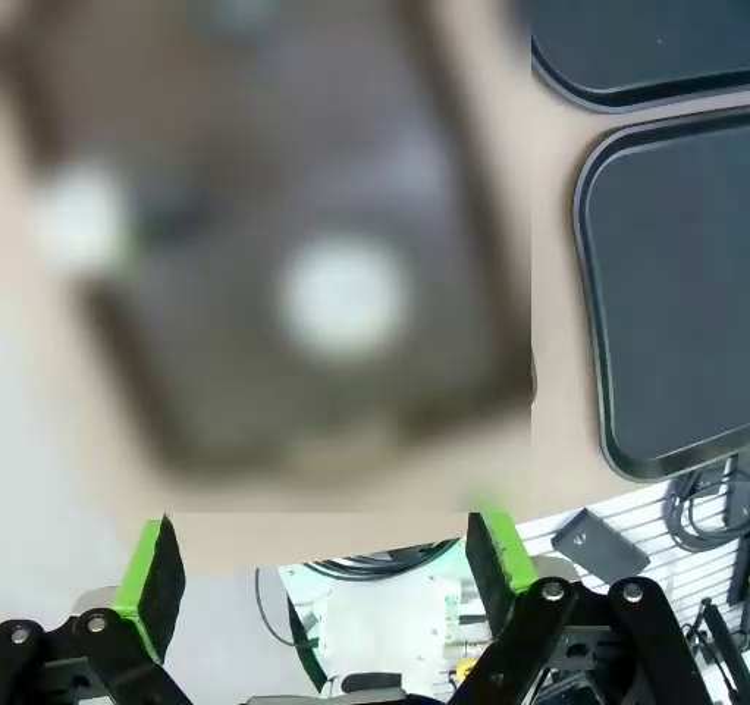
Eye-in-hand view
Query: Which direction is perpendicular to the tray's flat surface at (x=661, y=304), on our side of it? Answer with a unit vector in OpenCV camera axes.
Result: x=-0.02, y=0.36, z=-0.93
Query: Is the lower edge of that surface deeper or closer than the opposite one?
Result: Deeper
